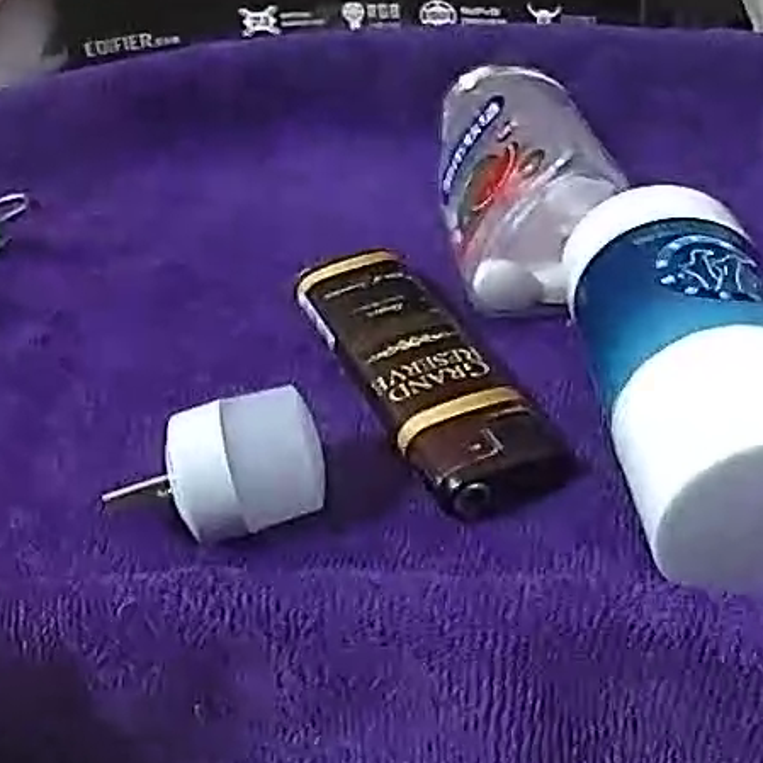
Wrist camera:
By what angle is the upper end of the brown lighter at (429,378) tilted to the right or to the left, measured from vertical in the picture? Left by 36 degrees.
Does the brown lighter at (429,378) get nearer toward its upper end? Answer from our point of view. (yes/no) No.
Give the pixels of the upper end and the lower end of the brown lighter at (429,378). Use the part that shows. (335,251) and (521,509)
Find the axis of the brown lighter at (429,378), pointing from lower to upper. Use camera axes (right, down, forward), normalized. (-0.36, -0.55, 0.75)
